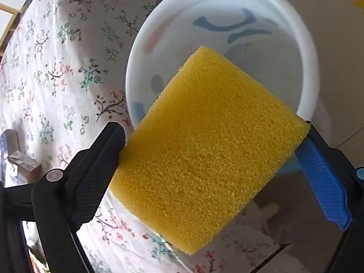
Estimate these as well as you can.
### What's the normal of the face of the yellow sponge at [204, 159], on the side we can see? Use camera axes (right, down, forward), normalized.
[-0.23, 0.09, -0.97]

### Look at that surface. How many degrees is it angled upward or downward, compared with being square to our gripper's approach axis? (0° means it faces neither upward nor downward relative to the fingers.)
27 deg up

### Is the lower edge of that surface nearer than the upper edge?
no

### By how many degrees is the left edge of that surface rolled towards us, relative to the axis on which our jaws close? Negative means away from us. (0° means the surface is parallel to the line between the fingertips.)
-7

